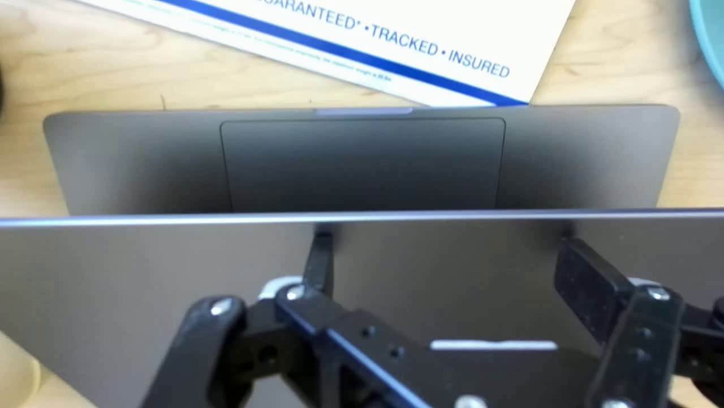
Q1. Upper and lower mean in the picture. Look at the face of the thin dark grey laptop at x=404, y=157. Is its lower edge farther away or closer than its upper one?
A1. farther away

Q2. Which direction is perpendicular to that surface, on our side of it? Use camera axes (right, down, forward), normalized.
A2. [0.01, 0.34, -0.94]

